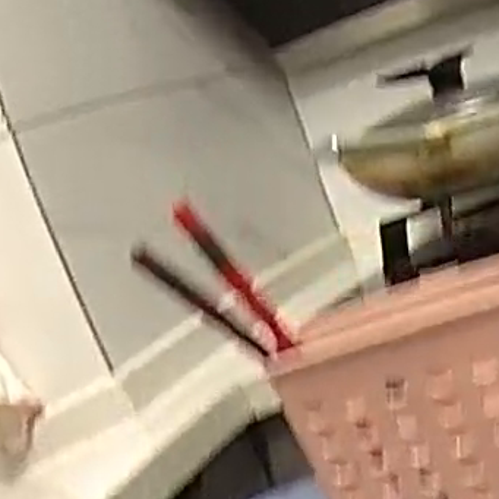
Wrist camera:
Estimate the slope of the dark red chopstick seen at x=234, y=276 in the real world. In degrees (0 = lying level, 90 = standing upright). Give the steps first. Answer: Ends: upper x=176, y=204; lower x=293, y=350
Axis, lower to upper (right, down, forward): x=-0.61, y=-0.77, z=0.17
Up: x=-0.41, y=-0.91, z=-0.05
Result: 71 degrees.
